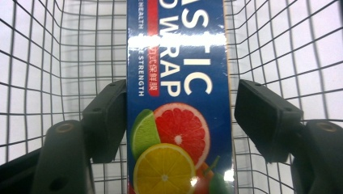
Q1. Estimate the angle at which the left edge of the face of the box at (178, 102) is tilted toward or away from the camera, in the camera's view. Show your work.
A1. Normal (right, down, forward): [0.04, -0.12, -0.99]
Result: Toward by 5 degrees.

